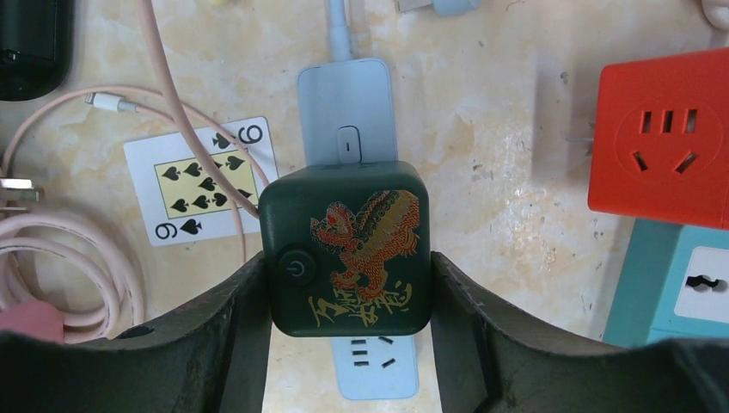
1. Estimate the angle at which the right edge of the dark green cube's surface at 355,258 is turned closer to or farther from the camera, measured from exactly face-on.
Closer by 7°
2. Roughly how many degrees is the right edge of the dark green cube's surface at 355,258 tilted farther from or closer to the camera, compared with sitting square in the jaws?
Closer by 6°
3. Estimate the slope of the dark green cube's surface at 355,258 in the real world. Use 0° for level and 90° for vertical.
3°
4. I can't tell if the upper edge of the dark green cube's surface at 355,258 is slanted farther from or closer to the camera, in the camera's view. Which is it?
Closer
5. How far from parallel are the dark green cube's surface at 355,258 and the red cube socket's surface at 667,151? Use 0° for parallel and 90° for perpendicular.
49°
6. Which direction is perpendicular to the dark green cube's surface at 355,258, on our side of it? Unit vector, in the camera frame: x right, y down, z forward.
(-0.10, 0.14, -0.99)
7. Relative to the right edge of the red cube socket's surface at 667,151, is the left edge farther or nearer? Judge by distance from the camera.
Farther
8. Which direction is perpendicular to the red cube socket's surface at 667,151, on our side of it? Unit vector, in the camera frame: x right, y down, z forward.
(-0.81, 0.10, -0.57)
